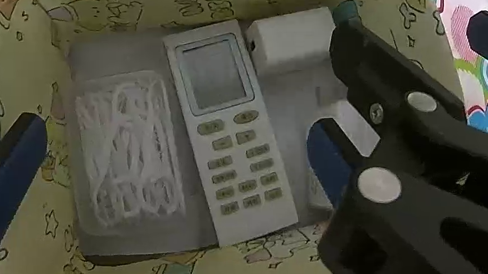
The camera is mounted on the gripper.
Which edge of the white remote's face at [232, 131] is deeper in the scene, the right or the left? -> Right.
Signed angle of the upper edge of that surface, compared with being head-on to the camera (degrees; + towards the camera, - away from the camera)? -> -4
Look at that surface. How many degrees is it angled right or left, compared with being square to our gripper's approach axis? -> 2 degrees left.
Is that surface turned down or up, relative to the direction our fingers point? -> Up.
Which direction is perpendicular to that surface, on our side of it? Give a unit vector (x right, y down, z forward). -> [0.18, -0.05, -0.98]
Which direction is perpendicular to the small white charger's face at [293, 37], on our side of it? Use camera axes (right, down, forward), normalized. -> [0.23, 0.04, -0.97]
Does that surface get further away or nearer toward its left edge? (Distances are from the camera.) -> Nearer.
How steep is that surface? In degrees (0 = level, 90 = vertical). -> 6 degrees.
